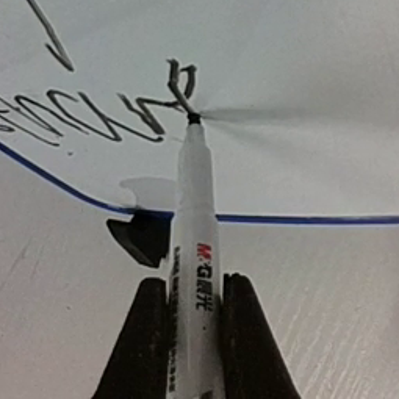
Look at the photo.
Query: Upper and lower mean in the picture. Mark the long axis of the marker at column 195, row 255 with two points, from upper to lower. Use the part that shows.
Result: column 197, row 113 and column 194, row 398
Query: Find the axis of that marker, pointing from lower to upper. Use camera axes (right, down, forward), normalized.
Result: x=0.00, y=-0.68, z=0.74
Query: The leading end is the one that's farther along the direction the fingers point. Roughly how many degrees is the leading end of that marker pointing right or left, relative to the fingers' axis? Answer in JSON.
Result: {"direction": "none", "degrees": 0}
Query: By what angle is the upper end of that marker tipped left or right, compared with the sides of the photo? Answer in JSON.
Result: {"direction": "right", "degrees": 1}
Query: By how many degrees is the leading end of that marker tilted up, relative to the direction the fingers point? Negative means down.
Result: -2
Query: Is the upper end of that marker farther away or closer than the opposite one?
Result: Farther away.
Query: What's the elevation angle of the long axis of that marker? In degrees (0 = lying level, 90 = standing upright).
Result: 30 degrees.
